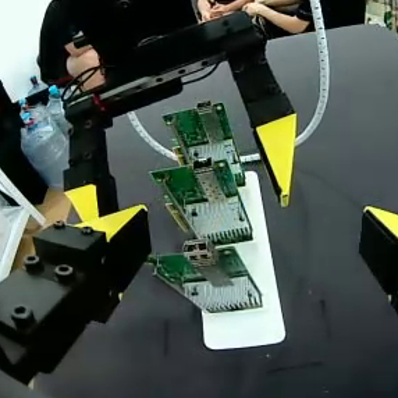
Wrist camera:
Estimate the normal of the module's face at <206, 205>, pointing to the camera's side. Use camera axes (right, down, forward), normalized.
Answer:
(-0.06, 0.78, -0.63)
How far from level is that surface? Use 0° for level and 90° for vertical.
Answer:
87°
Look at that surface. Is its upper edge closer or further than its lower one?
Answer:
Closer
